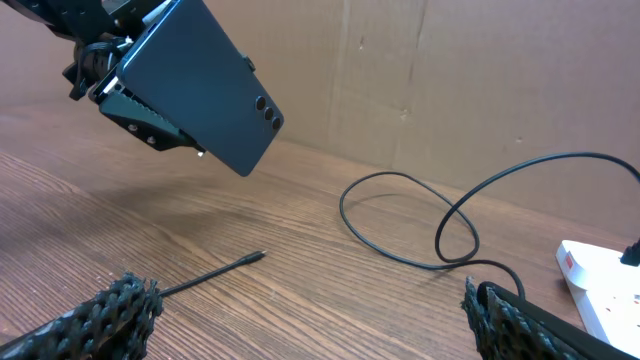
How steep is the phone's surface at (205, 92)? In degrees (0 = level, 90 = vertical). 85°
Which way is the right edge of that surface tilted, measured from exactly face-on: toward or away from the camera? away
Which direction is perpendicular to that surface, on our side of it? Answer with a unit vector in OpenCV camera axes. x=0.78, y=0.40, z=-0.48
